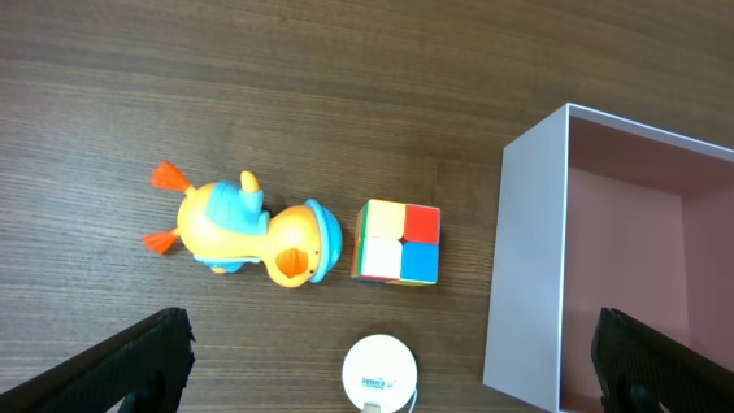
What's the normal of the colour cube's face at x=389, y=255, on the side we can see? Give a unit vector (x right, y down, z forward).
[0.16, -0.21, -0.96]
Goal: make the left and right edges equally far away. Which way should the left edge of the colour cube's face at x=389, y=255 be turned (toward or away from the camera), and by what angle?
Turn it 12° away from the camera
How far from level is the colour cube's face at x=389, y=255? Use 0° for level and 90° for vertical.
0°
